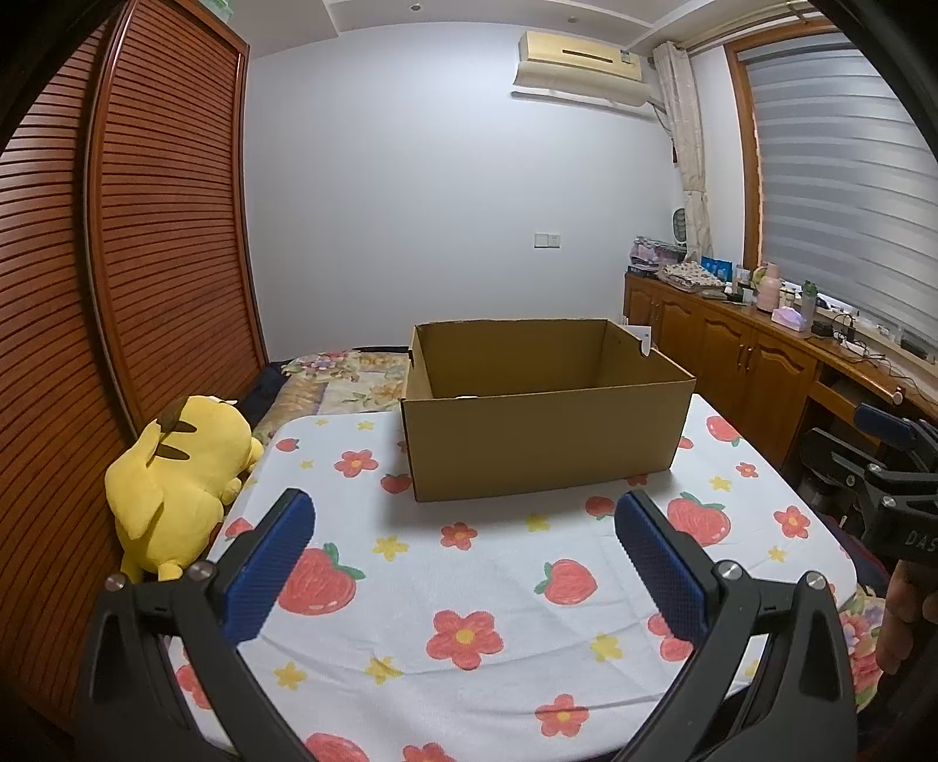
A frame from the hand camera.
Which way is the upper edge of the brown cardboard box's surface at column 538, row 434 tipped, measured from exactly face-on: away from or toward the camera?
Toward the camera
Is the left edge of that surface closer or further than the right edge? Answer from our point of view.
Closer
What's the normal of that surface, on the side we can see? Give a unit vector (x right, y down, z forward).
[0.10, 0.46, -0.88]
